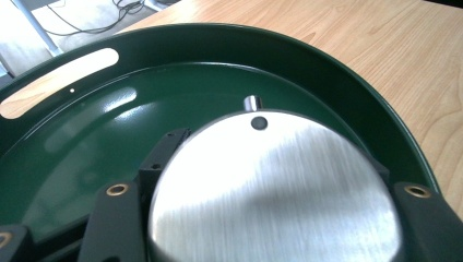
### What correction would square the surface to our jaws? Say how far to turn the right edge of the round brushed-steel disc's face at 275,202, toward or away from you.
Turn it 3 deg away from me

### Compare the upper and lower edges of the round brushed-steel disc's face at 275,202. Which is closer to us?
Lower

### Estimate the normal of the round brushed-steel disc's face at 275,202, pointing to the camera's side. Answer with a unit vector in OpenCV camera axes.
(-0.05, -0.56, -0.83)

